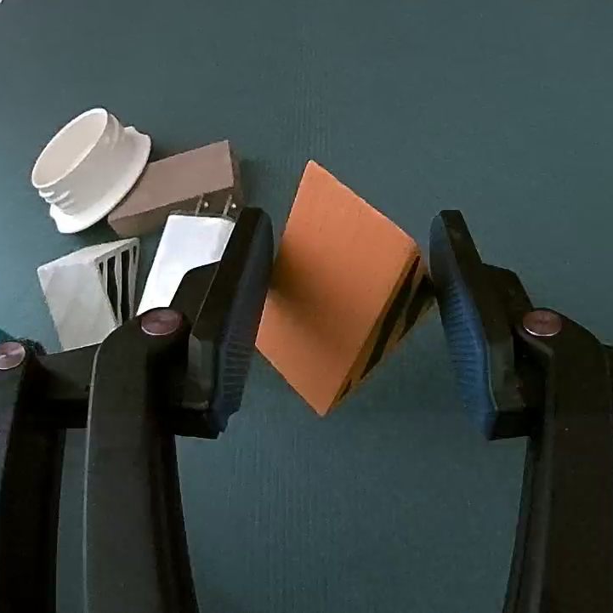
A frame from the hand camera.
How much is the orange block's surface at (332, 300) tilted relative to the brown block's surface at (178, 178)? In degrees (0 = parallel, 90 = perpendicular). 43°
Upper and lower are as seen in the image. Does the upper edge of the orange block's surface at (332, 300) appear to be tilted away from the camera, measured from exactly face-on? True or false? false
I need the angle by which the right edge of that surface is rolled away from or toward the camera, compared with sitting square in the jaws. toward the camera by 37°
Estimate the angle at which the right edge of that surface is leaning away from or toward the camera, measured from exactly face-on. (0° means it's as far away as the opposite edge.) toward the camera by 39°
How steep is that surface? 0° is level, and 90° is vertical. 44°
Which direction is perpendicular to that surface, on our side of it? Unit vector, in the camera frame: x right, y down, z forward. [-0.65, 0.23, -0.72]
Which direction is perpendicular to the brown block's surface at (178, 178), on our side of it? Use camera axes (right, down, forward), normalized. [-0.27, -0.38, -0.88]
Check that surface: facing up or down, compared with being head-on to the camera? up
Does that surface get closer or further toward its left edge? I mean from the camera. further
